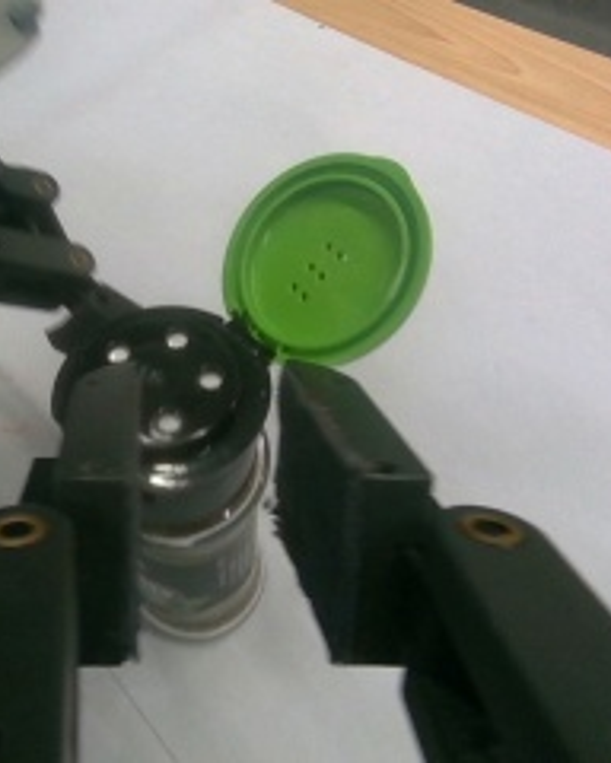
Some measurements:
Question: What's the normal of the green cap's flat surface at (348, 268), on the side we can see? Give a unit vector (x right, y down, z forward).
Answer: (-0.28, -0.15, -0.95)

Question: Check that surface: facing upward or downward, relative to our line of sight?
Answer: up

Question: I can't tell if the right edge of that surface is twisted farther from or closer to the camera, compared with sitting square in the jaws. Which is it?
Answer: closer

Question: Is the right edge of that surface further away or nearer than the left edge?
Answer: nearer

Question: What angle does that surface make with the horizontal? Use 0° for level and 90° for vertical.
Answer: 32°

